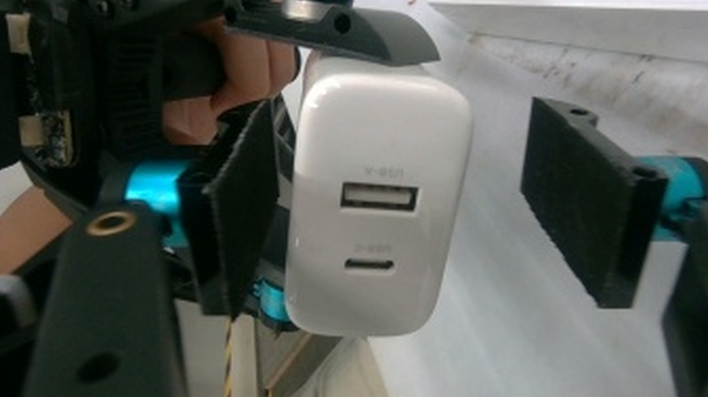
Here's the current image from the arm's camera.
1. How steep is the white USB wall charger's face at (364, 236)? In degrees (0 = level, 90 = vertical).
73°
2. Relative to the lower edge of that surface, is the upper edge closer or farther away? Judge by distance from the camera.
Closer
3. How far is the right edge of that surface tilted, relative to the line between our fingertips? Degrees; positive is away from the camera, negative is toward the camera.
2
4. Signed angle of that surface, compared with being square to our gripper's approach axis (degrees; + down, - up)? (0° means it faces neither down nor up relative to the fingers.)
1
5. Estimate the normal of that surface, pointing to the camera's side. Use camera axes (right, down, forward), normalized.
x=0.01, y=0.40, z=-0.92
